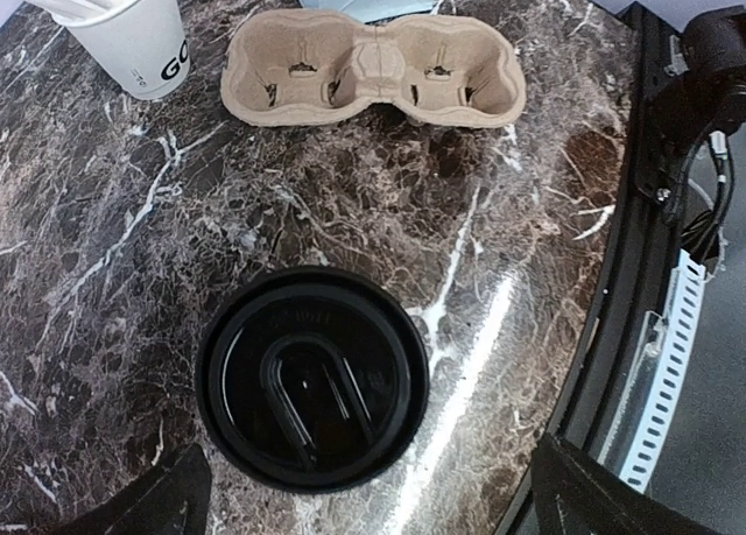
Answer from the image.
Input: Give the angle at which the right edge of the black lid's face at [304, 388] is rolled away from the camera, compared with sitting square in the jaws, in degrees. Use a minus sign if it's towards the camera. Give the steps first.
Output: Normal (right, down, forward): [0.11, -0.20, -0.97]
Line between the fingertips: [1.00, -0.02, 0.01]
Result: 6
